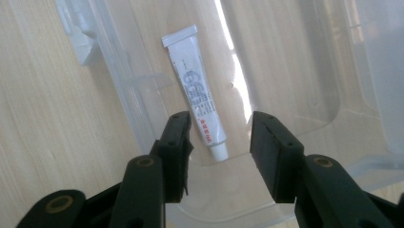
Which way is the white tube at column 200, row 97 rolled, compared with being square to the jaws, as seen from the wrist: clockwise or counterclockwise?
Counterclockwise.
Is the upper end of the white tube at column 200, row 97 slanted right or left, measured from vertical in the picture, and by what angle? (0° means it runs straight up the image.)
Left by 20°.
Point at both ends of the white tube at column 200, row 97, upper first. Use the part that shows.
column 175, row 31 and column 222, row 160
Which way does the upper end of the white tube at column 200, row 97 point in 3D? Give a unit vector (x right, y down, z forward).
(-0.34, -0.94, -0.03)
